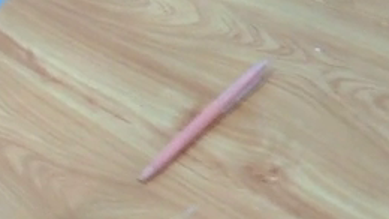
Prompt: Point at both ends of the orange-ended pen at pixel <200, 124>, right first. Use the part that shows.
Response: <266, 63> and <139, 180>

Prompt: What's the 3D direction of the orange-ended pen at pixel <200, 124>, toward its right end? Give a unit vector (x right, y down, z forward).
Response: (0.69, -0.62, 0.38)

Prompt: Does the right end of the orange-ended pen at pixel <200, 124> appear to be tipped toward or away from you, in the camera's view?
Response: Away from me

